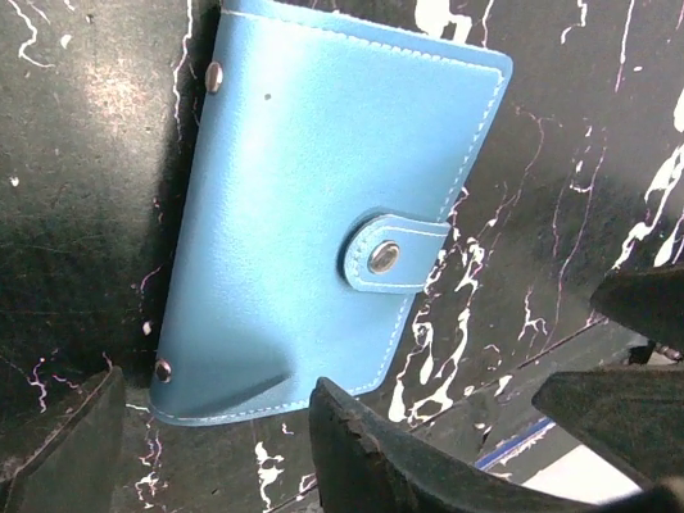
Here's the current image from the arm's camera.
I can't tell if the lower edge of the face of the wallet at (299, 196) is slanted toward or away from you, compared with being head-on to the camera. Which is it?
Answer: Away.
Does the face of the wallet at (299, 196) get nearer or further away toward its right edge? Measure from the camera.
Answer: Further away.
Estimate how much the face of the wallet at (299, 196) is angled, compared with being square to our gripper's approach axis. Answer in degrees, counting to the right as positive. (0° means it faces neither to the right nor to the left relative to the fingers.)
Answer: 25
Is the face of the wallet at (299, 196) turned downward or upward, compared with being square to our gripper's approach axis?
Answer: Up.
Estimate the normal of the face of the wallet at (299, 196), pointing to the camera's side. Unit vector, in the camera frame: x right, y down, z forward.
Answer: [0.57, 0.44, -0.69]
